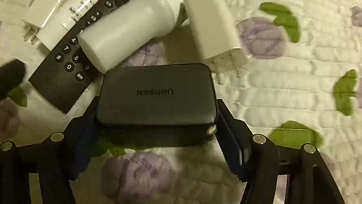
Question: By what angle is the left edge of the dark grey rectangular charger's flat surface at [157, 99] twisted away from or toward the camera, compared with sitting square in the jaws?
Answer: 7 deg away from the camera

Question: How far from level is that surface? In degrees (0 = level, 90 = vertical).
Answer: 10 deg

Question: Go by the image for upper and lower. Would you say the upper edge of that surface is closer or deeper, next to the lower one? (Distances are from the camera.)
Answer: deeper

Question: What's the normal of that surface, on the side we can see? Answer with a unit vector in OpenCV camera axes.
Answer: x=-0.01, y=-0.42, z=-0.91

